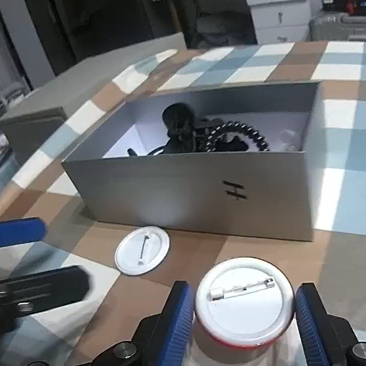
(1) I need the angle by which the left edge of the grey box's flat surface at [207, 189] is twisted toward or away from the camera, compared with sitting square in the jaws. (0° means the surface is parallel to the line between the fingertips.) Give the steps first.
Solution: Normal (right, down, forward): [-0.41, 0.63, -0.65]
Line between the fingertips: [0.98, -0.01, -0.20]
Result: 16° away from the camera.
